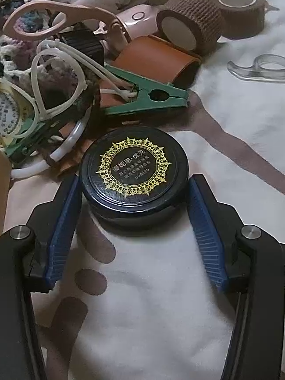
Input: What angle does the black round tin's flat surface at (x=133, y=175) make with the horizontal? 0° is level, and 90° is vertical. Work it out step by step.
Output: Normal (right, down, forward): [-0.08, -0.40, -0.91]
Up: [-0.16, -0.37, -0.91]
Result: 5 degrees.
